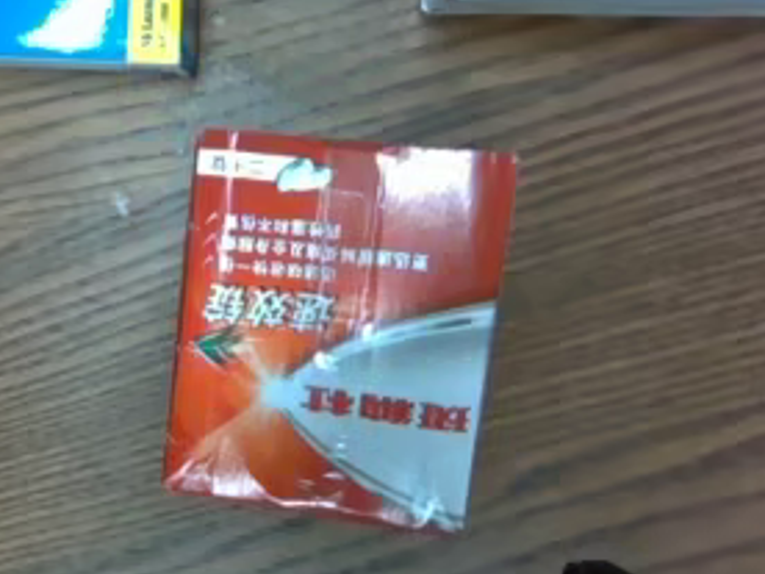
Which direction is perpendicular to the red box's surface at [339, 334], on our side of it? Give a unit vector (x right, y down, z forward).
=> [0.09, 0.08, -0.99]
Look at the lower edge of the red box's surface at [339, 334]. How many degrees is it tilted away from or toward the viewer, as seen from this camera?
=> 7 degrees away from the viewer.
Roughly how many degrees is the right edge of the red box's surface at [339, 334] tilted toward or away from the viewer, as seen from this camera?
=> 3 degrees away from the viewer.
